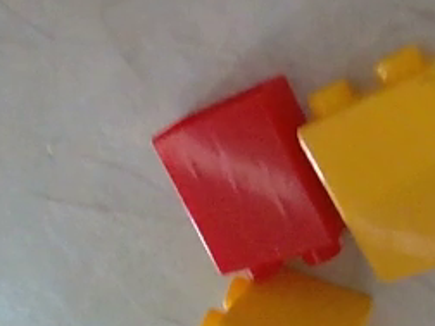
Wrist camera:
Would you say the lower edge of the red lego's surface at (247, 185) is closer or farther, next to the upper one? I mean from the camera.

Farther.

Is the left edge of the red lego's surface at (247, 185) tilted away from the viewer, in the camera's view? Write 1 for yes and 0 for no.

1

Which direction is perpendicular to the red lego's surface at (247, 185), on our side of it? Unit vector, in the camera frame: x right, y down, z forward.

(-0.41, 0.35, -0.84)

